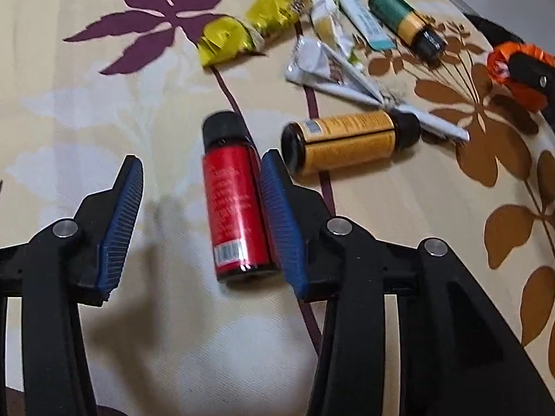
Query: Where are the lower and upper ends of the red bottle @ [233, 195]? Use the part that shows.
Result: [240, 279] and [225, 111]
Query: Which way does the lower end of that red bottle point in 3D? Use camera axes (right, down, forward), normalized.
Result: [0.15, 0.92, -0.36]
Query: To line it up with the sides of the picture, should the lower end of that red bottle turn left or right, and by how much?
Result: Turn it left by 5°
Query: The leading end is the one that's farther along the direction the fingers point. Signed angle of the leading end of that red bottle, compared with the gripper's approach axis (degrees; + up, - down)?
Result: 30
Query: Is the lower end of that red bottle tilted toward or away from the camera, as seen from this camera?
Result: Toward
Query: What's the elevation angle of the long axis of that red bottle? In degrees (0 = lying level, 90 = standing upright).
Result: 1°
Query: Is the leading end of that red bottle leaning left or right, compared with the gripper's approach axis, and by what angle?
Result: Left by 2°
